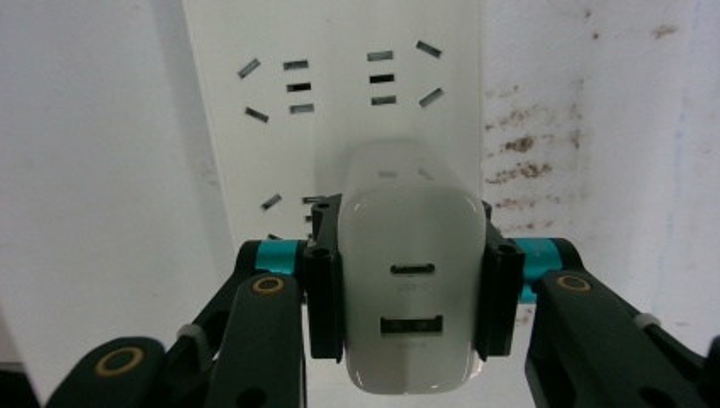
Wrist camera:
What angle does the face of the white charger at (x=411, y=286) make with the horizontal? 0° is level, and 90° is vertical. 2°.
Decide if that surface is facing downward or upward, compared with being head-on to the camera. Down.
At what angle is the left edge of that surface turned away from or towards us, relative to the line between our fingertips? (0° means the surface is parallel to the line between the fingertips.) 0°.
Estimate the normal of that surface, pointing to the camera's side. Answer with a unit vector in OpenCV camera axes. (0.00, 0.28, -0.96)
